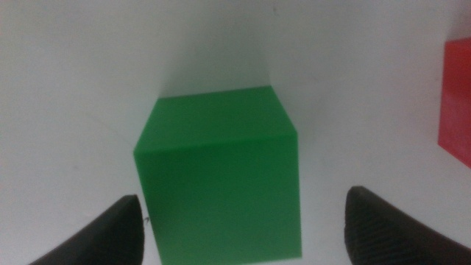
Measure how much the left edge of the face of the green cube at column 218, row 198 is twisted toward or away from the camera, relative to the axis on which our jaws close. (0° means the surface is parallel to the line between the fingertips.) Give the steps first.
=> Normal (right, down, forward): x=0.13, y=0.33, z=-0.94
Line between the fingertips: x=1.00, y=-0.03, z=-0.01
Result: 7 degrees toward the camera.
